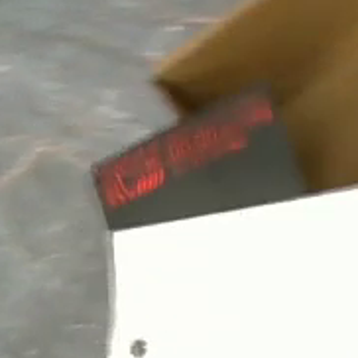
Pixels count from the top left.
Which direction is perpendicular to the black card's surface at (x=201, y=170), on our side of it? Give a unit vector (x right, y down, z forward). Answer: (-0.46, -0.25, -0.85)
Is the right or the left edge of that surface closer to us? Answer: Right
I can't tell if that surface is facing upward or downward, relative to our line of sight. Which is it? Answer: Up
